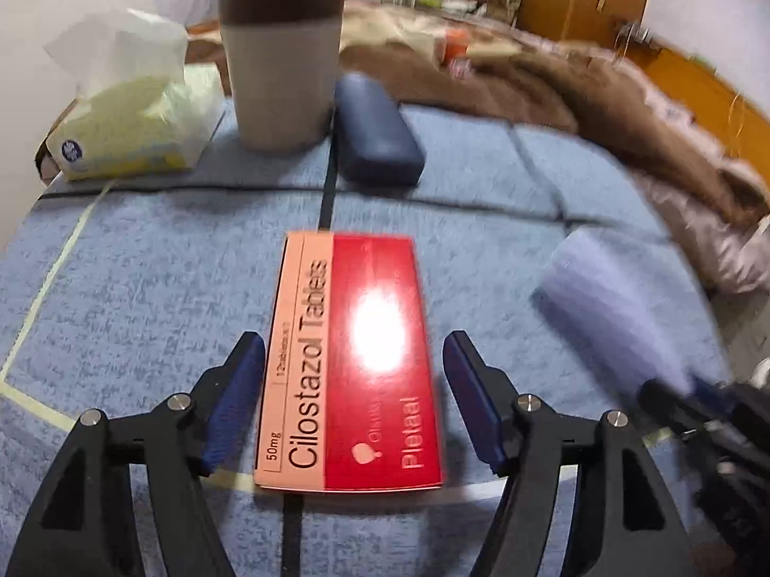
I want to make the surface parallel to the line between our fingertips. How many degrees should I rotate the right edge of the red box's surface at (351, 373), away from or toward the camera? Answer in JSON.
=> {"turn": "toward", "degrees": 1}
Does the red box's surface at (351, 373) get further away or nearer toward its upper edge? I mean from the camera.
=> Further away.
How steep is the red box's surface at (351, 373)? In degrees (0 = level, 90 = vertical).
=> 2°.
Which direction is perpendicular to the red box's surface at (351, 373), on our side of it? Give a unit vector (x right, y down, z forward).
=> [0.10, -0.58, -0.81]
